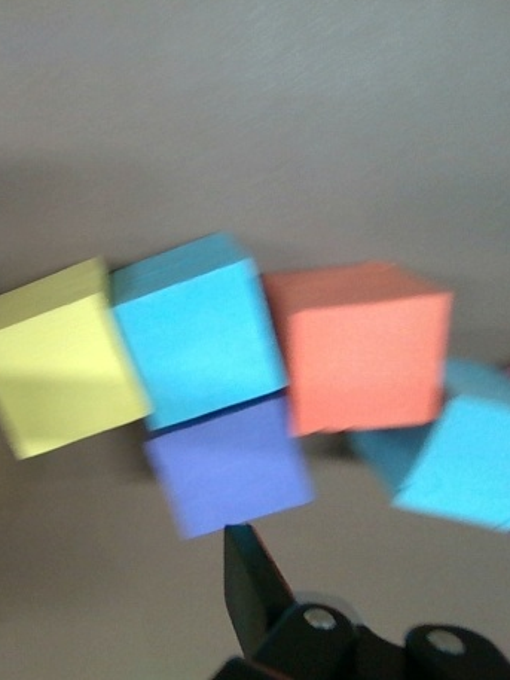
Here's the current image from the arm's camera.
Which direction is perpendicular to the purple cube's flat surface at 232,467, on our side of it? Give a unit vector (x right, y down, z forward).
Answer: [0.22, 0.37, -0.90]
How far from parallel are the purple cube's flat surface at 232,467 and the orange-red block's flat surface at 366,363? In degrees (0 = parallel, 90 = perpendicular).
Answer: 1°.
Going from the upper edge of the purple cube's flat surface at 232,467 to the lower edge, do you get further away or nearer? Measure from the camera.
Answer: Further away.
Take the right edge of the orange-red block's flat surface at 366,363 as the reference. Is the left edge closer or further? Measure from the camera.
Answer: Closer.
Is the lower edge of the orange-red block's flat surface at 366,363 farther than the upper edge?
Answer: Yes.
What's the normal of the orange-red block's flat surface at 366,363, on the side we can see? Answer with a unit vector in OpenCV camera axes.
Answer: [0.23, 0.37, -0.90]
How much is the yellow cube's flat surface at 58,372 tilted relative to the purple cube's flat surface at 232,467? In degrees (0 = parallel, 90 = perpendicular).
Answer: 2°.
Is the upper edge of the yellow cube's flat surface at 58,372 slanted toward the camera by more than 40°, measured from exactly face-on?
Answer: No.
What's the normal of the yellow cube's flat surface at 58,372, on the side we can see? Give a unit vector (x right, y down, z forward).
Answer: [0.26, 0.36, -0.90]
